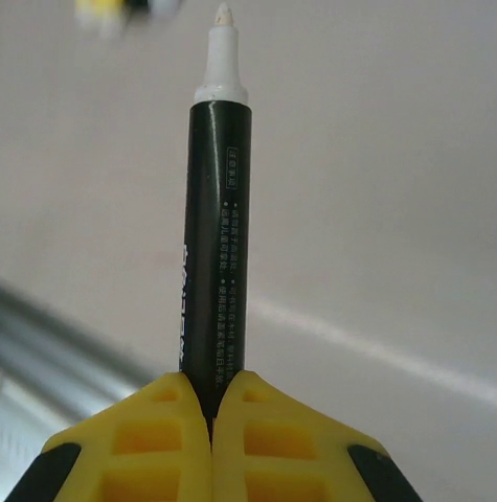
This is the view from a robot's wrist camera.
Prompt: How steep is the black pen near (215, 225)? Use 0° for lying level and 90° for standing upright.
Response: 13°

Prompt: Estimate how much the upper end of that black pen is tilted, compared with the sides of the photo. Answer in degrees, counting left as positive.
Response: -3

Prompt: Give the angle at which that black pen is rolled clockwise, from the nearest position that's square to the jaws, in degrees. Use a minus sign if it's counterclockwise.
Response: 3

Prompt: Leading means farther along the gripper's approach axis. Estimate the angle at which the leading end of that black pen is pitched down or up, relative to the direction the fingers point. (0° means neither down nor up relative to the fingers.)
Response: 60° up

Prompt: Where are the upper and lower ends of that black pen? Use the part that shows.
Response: (227, 3) and (205, 434)

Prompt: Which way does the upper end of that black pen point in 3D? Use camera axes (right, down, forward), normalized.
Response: x=0.05, y=-1.00, z=0.06

